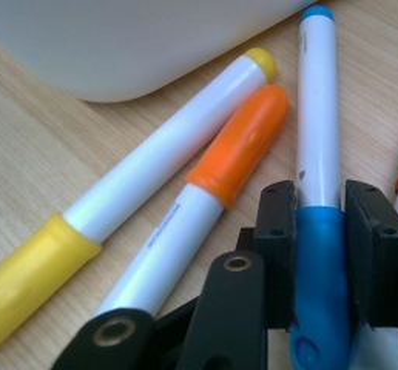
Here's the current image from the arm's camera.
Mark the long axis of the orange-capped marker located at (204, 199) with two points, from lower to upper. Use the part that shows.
(117, 327) and (279, 87)

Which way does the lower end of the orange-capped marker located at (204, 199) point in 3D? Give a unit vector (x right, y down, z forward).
x=-0.55, y=0.82, z=-0.19

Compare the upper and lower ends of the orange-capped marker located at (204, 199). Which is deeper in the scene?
Upper

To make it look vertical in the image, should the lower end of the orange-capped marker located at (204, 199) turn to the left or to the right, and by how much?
Turn it right by 34°

